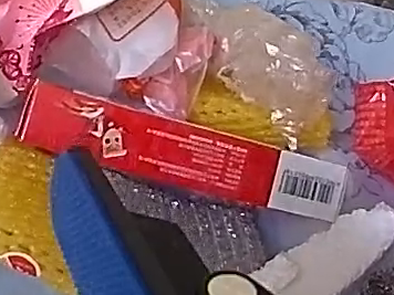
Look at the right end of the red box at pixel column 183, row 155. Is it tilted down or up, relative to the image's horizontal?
down
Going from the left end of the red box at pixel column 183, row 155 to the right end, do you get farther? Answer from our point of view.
yes
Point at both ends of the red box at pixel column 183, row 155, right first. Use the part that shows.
column 341, row 200 and column 24, row 106
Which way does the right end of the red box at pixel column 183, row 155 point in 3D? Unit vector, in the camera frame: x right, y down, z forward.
[0.92, 0.29, 0.28]
